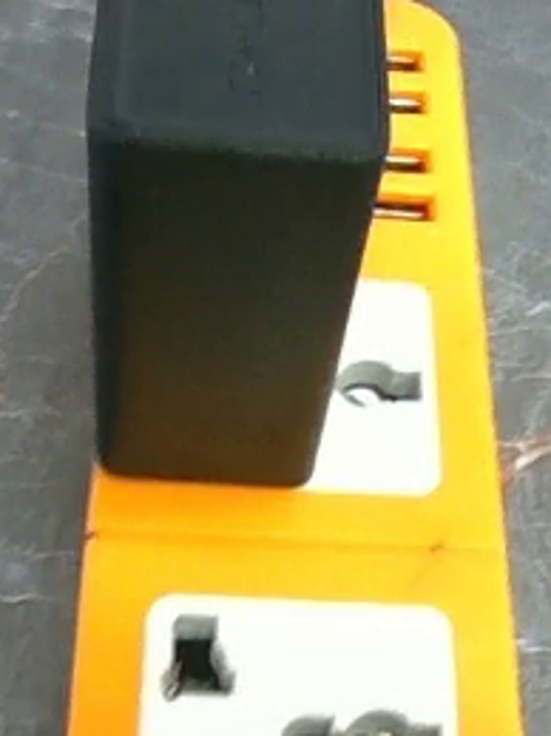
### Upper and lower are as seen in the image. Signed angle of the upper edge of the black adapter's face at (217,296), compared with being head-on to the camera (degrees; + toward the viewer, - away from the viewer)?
44

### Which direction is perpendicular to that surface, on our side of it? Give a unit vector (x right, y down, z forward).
x=0.00, y=0.73, z=-0.68

